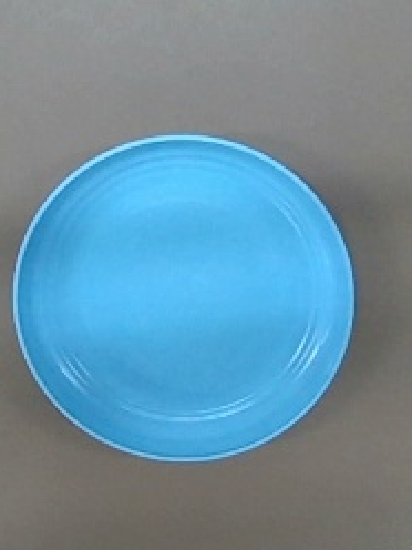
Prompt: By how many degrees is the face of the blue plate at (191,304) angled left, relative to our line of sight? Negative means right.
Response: 0

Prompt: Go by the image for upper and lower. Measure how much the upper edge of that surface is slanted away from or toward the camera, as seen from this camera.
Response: 16 deg toward the camera

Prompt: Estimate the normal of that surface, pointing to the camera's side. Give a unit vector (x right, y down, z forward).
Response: (0.01, 0.25, -0.97)

